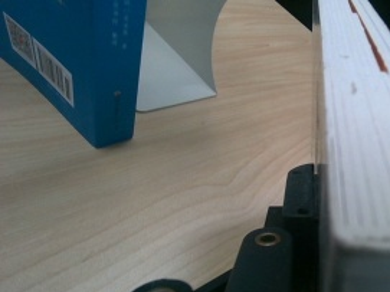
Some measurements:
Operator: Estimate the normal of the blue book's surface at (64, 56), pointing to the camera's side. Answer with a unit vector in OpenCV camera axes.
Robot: x=-0.74, y=0.38, z=-0.56
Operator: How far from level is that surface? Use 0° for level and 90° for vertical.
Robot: 89 degrees
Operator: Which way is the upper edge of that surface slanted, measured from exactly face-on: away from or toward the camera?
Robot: Toward
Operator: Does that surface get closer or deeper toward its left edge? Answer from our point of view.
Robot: Deeper
